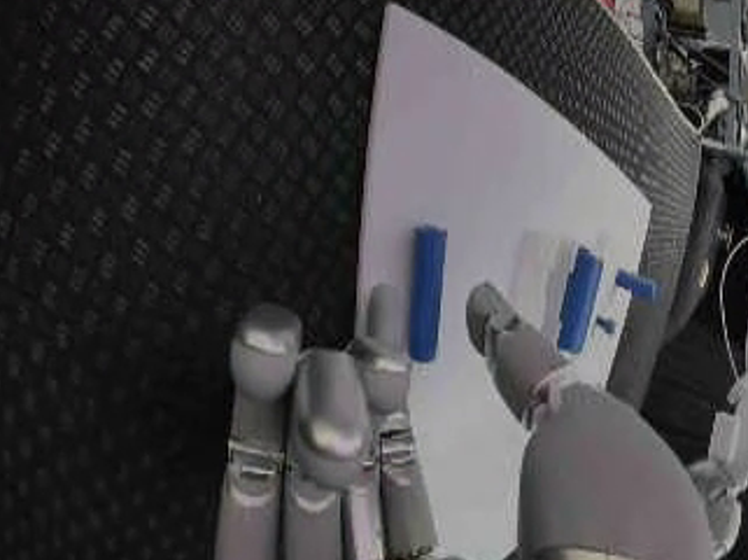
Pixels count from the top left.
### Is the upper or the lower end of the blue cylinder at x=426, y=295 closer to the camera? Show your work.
Ends: lower x=422, y=362; upper x=431, y=227
Axis, upper to lower (right, down, forward): [-0.03, 0.98, 0.22]
Result: upper

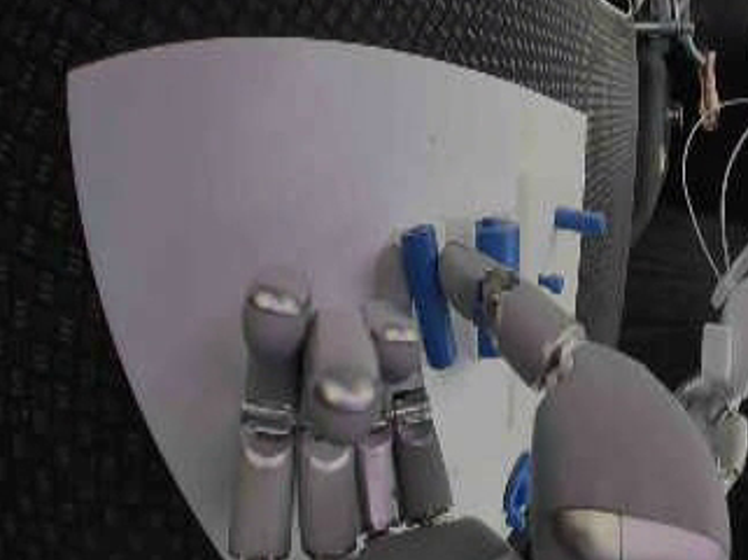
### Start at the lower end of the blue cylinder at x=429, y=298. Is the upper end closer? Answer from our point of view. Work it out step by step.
Ends: upper x=412, y=228; lower x=446, y=367
Axis, lower to upper (right, down, forward): [-0.34, -0.88, -0.34]
Result: yep

